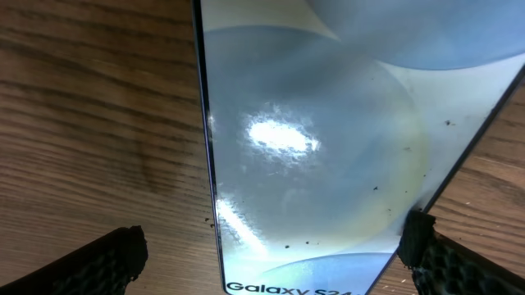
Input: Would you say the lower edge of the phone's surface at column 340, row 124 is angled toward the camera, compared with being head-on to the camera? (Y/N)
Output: N
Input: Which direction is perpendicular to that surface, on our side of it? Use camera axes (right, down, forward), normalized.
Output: x=-0.05, y=0.62, z=-0.79
